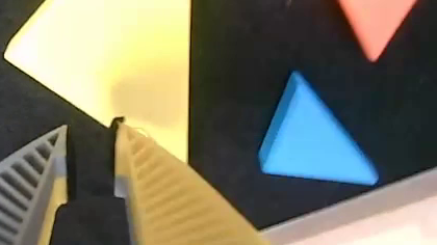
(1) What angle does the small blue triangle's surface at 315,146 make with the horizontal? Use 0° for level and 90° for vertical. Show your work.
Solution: Normal (right, down, forward): (0.14, 0.69, -0.71)
Up: (0.10, 0.70, -0.71)
Result: 2°
